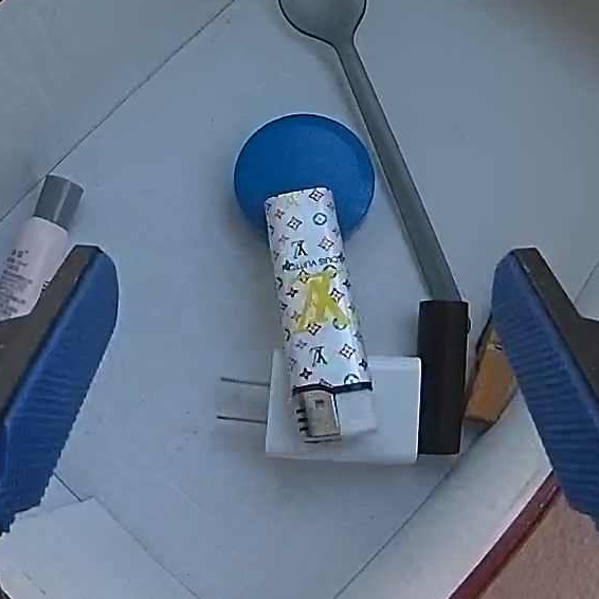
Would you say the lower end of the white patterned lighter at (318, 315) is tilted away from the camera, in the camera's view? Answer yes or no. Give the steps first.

Ends: lower (341, 438); upper (295, 190)
Axis, upper to lower (right, down, forward): [0.17, 0.95, -0.25]
Result: no

